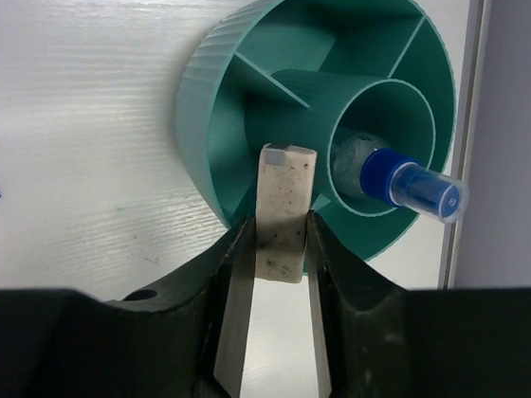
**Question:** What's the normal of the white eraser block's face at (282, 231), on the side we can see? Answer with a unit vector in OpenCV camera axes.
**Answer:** x=-0.16, y=0.32, z=-0.94

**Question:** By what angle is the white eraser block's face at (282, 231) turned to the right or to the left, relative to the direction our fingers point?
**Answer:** 6 deg left.

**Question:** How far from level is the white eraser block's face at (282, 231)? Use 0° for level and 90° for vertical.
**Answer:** 34 deg.

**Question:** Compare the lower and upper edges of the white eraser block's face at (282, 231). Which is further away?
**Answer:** Lower.

